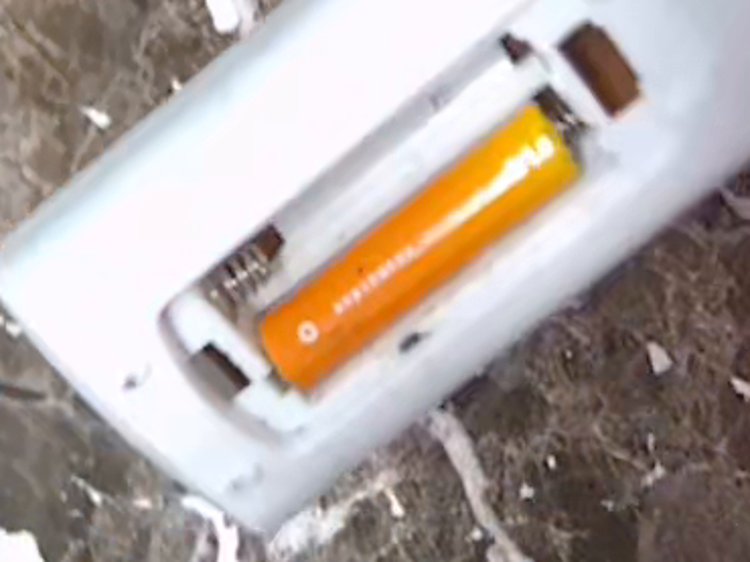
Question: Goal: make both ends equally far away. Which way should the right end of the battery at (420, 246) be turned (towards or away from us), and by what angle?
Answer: turn it away from us by 10°

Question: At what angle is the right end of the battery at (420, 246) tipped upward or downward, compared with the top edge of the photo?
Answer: upward by 38°

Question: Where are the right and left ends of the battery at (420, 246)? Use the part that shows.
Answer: (566, 133) and (270, 362)

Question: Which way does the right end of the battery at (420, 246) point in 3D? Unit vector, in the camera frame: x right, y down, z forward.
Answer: x=0.79, y=-0.57, z=-0.21

